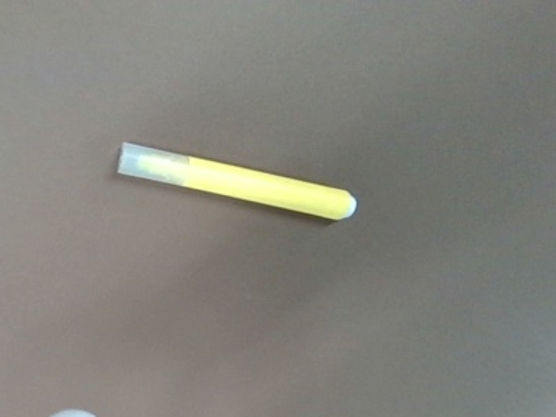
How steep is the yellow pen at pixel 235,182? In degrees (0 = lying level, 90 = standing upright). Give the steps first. Ends: right 355,208; left 119,158
Axis, left to right (right, down, forward): x=0.90, y=0.21, z=0.38
Up: x=0.38, y=0.10, z=-0.92
Result: 1 deg.
